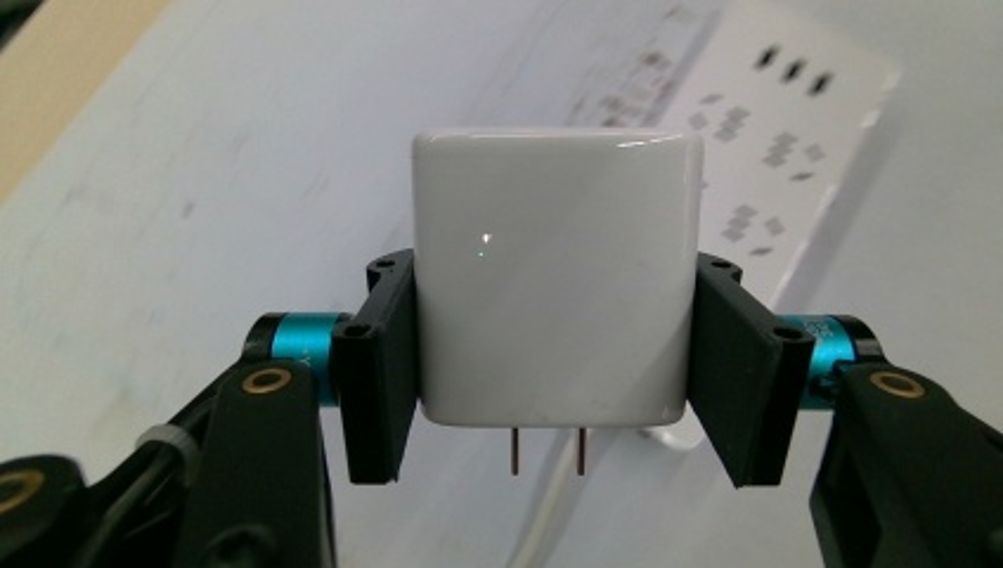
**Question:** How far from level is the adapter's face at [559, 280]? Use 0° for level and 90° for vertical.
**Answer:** 25 deg

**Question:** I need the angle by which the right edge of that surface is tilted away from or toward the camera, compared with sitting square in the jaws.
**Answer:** 3 deg toward the camera

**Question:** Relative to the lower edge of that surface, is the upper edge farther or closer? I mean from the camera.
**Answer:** closer

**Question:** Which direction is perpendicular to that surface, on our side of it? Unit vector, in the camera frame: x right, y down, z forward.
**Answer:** (-0.04, 0.22, -0.97)

